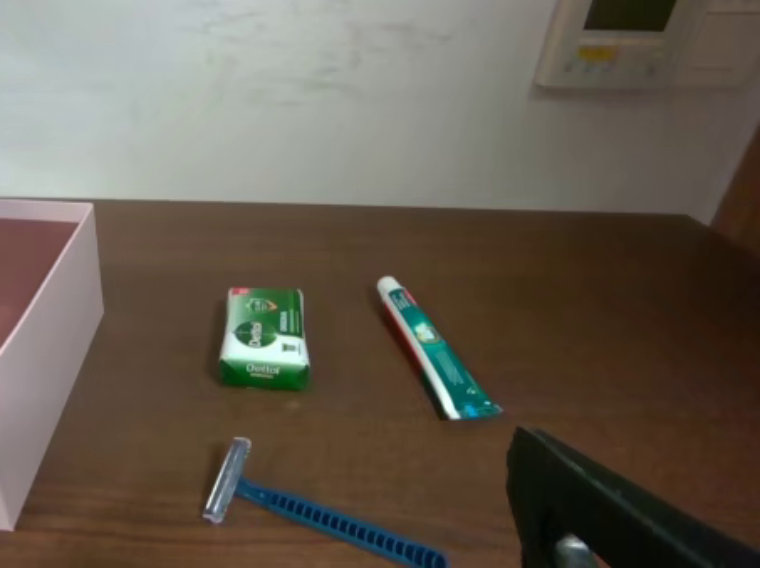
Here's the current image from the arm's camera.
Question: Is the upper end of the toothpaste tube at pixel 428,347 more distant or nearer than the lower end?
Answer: More distant

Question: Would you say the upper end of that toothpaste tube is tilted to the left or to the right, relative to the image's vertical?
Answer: Left

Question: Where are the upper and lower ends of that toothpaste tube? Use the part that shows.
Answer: 382,278 and 479,423

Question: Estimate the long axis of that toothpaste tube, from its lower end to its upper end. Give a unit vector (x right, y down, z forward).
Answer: (-0.37, -0.59, 0.71)

